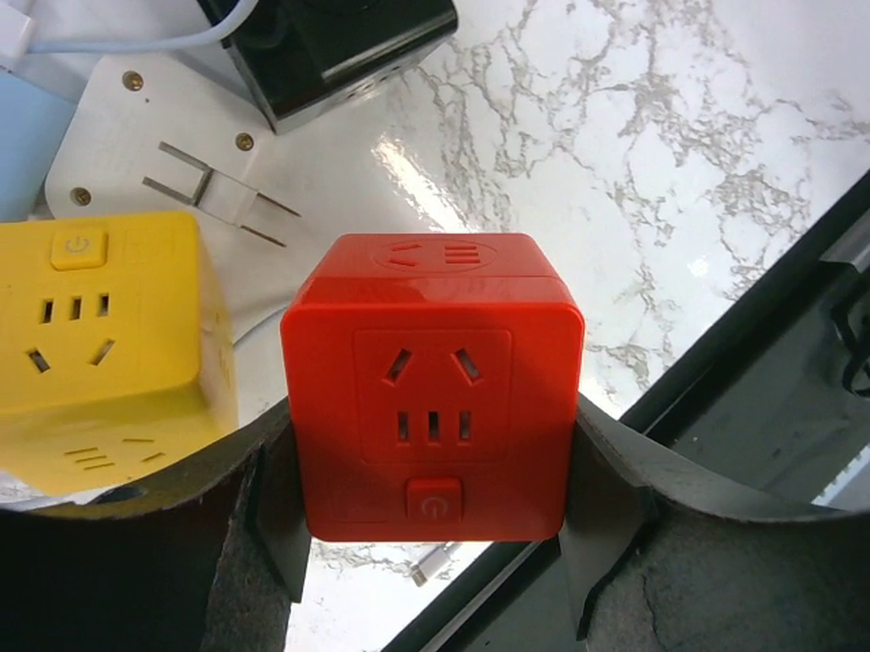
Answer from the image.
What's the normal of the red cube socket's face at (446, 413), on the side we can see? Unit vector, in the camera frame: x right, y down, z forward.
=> [0.00, 0.34, -0.94]
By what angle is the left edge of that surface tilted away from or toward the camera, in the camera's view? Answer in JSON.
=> {"direction": "toward", "degrees": 1}
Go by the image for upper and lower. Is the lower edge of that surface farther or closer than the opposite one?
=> Farther.
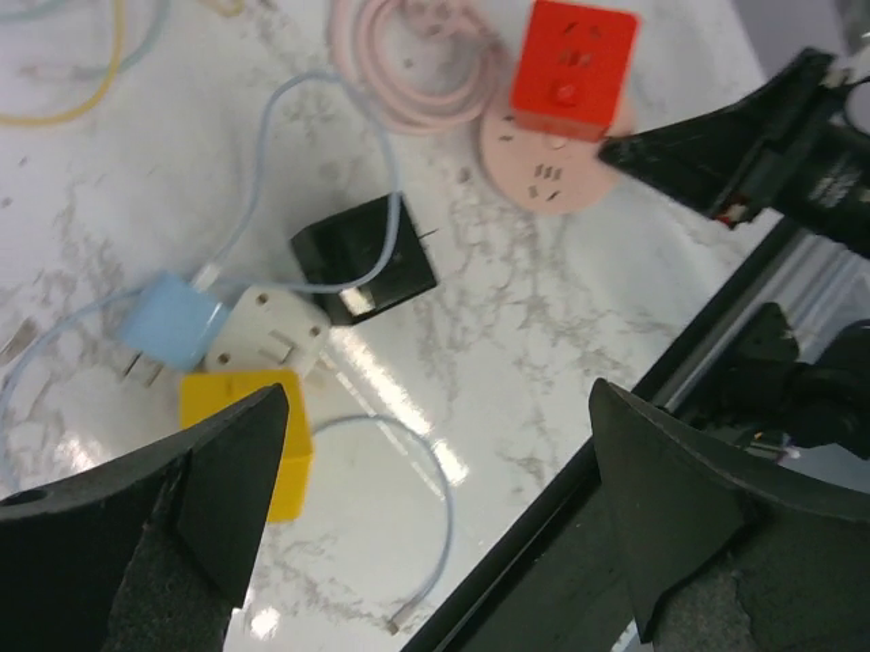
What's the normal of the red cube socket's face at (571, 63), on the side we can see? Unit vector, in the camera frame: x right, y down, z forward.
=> [-0.17, 0.19, -0.97]
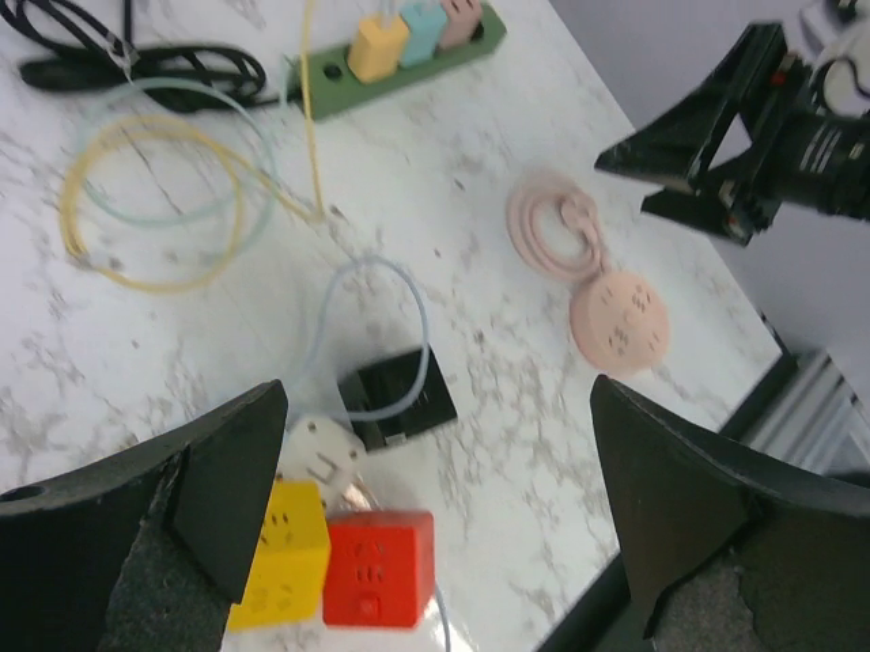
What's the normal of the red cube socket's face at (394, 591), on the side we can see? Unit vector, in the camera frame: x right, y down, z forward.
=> [-0.06, -0.18, -0.98]
